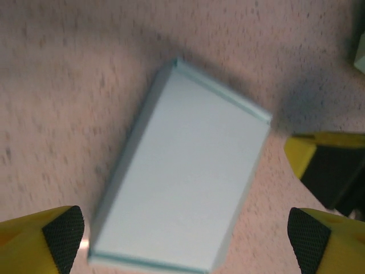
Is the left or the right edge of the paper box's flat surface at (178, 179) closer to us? The left edge
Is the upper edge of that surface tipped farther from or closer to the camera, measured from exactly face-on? Closer to the camera
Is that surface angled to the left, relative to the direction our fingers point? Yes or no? No
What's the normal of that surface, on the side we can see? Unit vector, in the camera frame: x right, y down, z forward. x=0.36, y=0.14, z=-0.92
